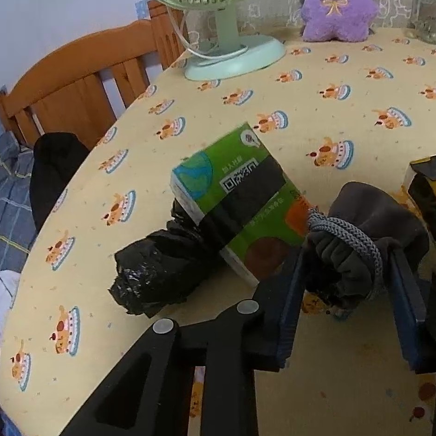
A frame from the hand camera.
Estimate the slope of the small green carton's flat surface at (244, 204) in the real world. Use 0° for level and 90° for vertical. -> 44°
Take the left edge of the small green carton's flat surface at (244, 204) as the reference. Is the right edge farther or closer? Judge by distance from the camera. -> farther
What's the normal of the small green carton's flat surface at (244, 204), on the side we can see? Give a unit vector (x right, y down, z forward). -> x=0.17, y=-0.14, z=-0.98
